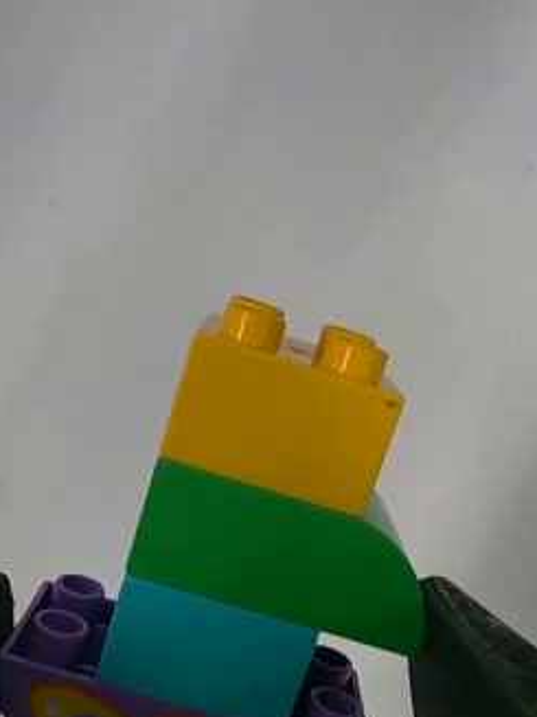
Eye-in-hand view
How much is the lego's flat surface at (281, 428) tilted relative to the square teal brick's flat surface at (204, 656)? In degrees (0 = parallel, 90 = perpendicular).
3°
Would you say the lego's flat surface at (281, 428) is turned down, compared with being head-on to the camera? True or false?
true
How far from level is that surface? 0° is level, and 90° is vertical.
31°
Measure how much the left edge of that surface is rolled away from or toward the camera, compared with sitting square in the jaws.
away from the camera by 2°
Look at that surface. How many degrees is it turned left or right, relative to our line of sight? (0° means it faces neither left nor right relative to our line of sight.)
right by 1°
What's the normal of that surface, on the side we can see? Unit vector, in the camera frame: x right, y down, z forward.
(-0.01, 0.13, -0.99)
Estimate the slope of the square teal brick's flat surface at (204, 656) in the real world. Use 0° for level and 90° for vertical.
33°
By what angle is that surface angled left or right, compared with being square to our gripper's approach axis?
left by 4°
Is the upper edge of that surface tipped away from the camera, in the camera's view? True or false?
false
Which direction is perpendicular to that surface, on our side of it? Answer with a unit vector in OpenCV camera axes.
(-0.03, 0.17, -0.98)
